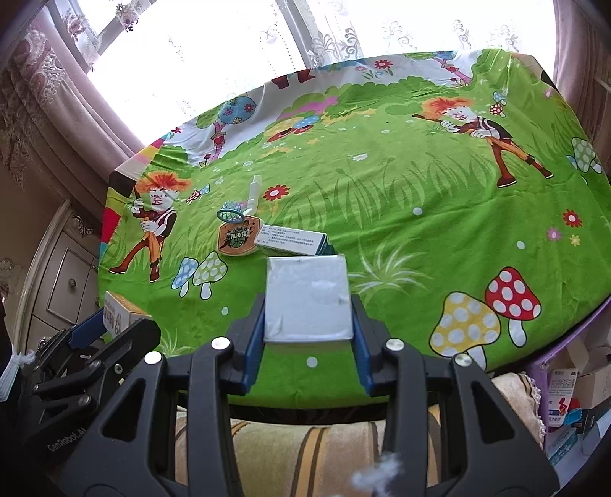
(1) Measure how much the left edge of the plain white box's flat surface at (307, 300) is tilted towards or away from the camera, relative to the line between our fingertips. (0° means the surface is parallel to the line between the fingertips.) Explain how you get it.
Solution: Normal (right, down, forward): (-0.08, -0.61, -0.79)
Line between the fingertips: (1.00, 0.00, -0.01)
Result: 4° away
